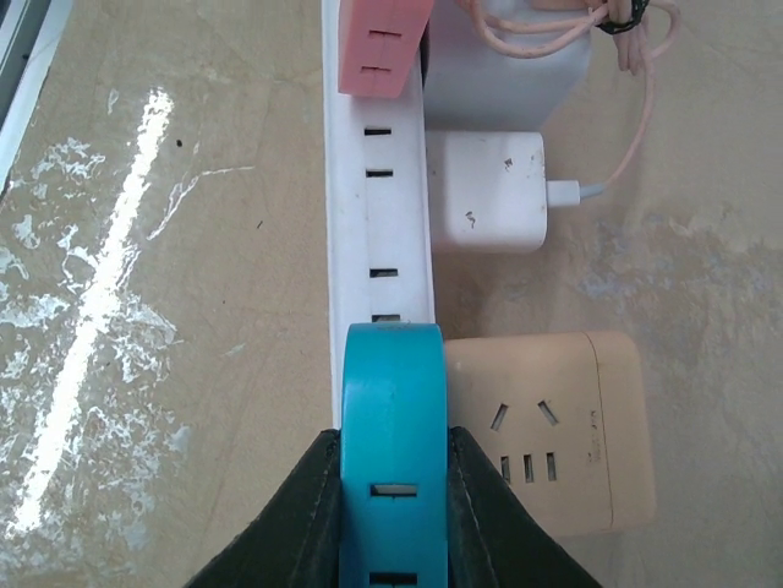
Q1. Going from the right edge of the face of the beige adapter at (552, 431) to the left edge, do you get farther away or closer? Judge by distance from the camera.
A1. closer

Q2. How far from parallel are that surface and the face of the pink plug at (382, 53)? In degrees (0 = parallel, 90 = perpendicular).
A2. 74°

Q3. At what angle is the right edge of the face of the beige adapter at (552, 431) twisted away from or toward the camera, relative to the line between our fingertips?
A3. 9° away

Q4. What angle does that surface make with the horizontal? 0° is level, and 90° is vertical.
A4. 2°

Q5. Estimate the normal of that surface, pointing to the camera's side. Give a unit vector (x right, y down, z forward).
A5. x=0.14, y=-0.14, z=-0.98

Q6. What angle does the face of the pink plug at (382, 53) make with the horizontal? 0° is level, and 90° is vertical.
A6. 74°

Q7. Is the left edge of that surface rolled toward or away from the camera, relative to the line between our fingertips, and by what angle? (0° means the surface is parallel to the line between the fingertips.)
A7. 3° toward

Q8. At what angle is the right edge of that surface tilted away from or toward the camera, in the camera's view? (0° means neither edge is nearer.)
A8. 2° away

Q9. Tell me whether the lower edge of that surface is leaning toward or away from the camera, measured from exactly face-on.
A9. away

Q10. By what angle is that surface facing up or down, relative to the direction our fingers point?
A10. 40° down

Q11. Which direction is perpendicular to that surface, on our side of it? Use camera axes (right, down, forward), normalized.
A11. x=0.04, y=0.92, z=-0.40

